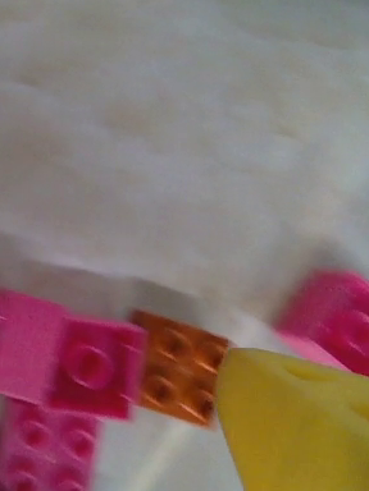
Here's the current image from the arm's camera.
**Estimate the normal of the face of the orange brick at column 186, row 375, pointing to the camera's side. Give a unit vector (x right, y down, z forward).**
(0.46, -0.11, -0.88)

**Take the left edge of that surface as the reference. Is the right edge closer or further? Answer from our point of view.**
further

